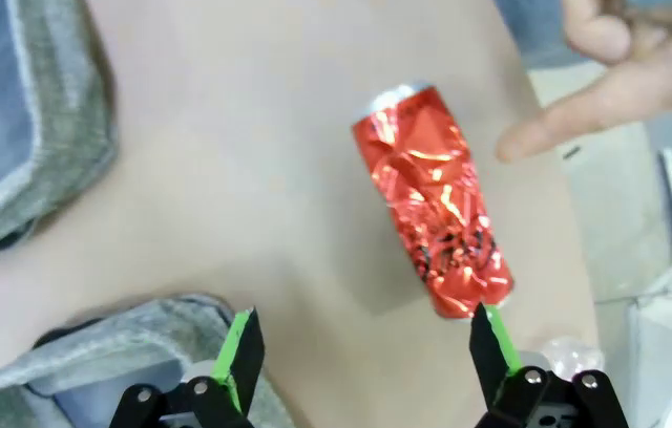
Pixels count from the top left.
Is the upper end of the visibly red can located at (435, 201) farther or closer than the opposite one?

Closer.

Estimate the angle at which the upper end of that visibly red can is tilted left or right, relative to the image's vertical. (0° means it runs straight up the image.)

Left by 22°.

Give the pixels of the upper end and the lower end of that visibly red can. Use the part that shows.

(388, 90) and (477, 314)

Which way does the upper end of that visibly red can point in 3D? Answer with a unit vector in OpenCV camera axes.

x=-0.40, y=-0.91, z=-0.10

